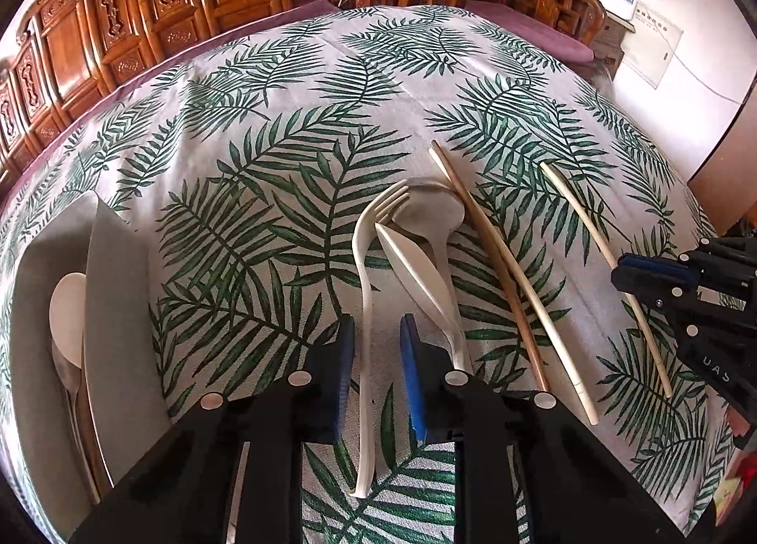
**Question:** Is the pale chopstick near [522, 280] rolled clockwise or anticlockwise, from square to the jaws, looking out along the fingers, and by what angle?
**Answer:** 32° anticlockwise.

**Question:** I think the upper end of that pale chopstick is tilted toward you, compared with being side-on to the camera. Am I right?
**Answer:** No.

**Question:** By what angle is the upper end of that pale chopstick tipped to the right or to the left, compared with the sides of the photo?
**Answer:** 31° left.

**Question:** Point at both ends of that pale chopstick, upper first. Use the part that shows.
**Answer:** [426, 146] and [595, 424]

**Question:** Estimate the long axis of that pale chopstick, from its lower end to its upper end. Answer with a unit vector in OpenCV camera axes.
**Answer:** (-0.41, -0.83, 0.37)

